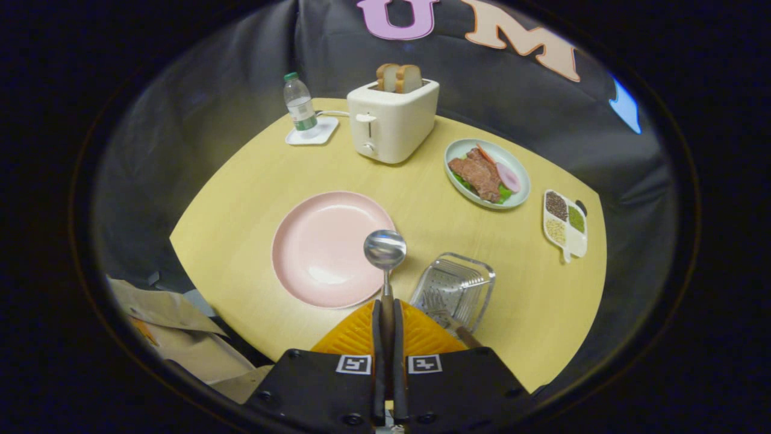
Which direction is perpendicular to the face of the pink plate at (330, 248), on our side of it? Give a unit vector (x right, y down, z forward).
[-0.01, -0.41, -0.91]
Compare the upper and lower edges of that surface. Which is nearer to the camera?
lower
